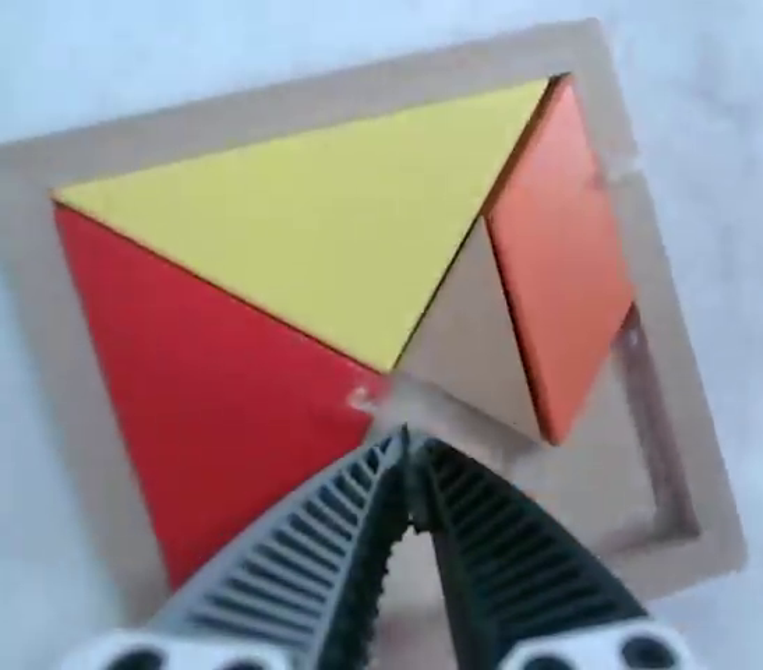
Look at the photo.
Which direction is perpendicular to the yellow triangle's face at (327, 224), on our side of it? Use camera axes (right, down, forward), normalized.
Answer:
(0.02, -0.02, -1.00)
